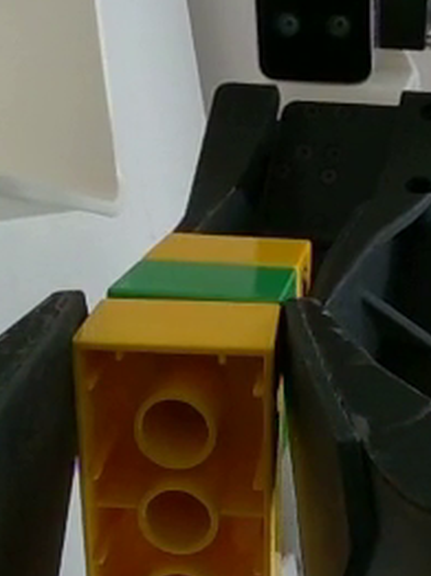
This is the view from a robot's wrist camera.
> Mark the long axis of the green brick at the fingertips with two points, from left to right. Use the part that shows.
(109,279) and (295,285)
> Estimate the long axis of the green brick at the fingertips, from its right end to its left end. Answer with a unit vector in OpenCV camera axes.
[-0.99, -0.03, 0.13]
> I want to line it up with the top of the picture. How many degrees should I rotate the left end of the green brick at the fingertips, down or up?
Turn it 2° down
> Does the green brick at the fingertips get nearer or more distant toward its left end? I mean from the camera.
More distant
